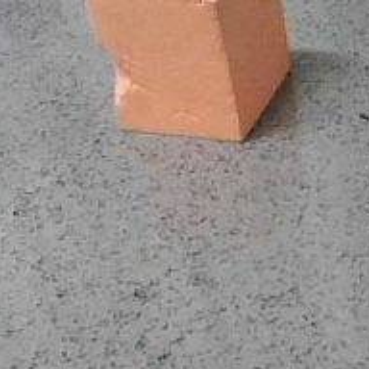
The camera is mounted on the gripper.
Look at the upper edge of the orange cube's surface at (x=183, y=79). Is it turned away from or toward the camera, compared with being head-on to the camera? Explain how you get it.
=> Normal (right, down, forward): [-0.41, 0.60, -0.69]
Result: Toward
